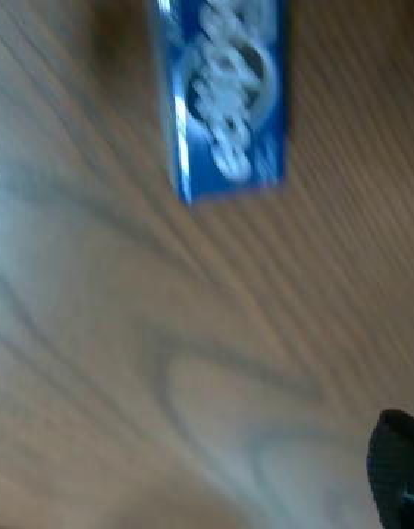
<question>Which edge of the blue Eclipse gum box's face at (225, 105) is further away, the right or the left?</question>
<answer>Right.</answer>
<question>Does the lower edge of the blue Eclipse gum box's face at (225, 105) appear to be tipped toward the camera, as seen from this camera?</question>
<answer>No.</answer>
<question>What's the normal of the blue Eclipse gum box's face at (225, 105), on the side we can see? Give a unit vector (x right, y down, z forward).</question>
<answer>[0.23, 0.55, -0.80]</answer>
